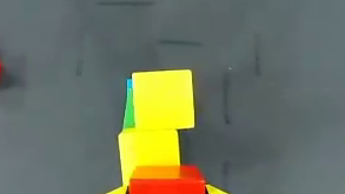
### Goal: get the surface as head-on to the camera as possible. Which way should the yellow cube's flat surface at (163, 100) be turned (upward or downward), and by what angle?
0 degrees.

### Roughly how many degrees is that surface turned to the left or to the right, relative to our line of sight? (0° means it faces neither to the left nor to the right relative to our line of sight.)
2 degrees to the right.

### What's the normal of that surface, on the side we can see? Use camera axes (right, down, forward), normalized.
[0.07, -0.02, -1.00]

